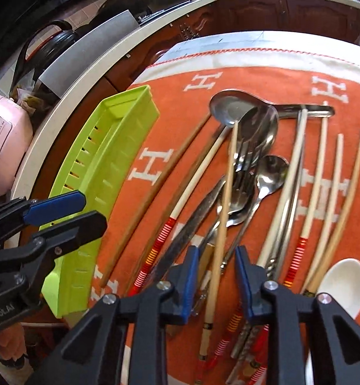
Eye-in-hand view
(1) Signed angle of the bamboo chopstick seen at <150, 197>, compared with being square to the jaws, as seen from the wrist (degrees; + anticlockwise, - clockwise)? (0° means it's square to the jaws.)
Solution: -34
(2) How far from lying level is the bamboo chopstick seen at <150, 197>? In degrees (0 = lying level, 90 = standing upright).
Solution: 0°
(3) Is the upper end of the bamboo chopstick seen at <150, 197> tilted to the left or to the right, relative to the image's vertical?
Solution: to the right
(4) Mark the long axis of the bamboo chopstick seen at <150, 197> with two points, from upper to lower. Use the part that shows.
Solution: <210, 113> and <101, 287>
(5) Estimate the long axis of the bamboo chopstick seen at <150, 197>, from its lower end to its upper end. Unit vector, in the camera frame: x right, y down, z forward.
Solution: x=0.55, y=-0.83, z=0.09
